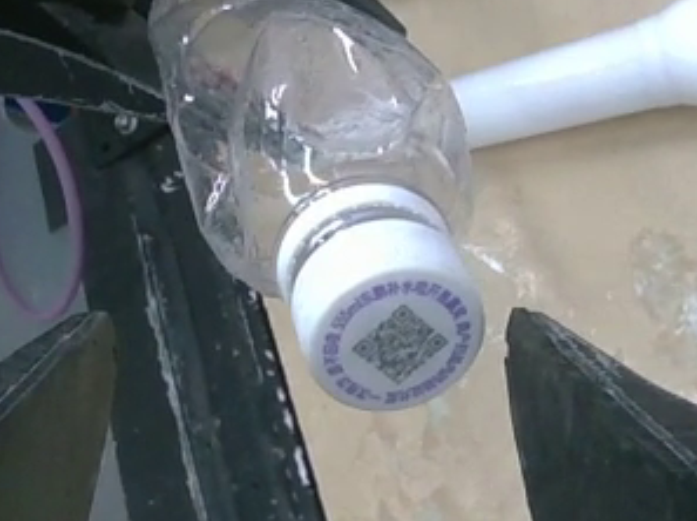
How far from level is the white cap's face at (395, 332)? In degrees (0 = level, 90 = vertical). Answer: 57°
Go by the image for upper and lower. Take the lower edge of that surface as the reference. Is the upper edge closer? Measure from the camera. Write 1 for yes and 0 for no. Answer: 1
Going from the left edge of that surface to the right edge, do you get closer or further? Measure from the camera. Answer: further
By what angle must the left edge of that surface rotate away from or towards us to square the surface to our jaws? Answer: turn it 9° away from us
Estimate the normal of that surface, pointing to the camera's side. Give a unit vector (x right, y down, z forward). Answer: [0.19, 0.49, -0.85]
